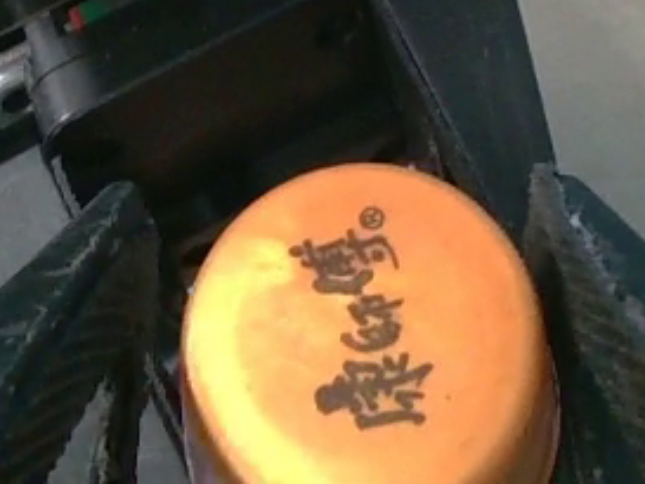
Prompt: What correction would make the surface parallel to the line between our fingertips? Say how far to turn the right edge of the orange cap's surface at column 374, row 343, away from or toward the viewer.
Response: Turn it 3° away from the viewer

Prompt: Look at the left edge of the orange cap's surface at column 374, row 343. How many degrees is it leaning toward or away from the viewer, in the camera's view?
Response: 2° away

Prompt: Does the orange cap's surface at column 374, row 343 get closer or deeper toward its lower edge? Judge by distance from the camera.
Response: Closer

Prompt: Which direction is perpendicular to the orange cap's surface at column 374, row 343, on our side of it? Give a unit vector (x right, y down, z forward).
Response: (-0.09, -0.32, -0.95)

